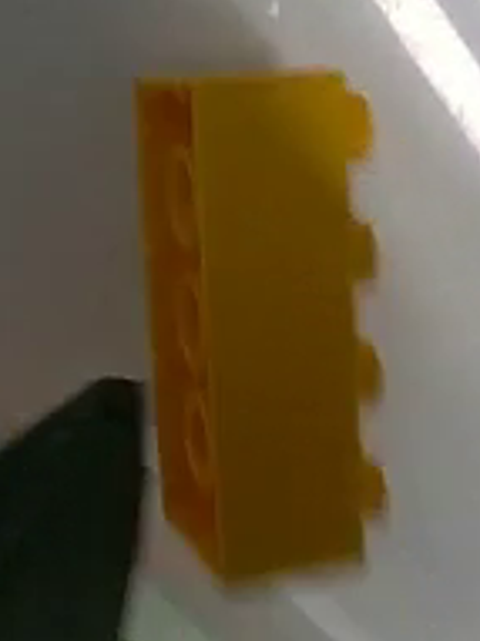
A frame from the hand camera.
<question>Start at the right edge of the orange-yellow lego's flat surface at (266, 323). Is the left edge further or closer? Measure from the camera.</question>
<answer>Closer.</answer>
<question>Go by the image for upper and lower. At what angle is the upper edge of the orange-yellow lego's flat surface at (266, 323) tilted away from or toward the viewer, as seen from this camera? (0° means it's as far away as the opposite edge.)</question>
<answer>Toward by 2°.</answer>
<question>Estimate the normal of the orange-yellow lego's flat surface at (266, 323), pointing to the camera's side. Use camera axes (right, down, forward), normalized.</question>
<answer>x=0.23, y=0.02, z=-0.97</answer>
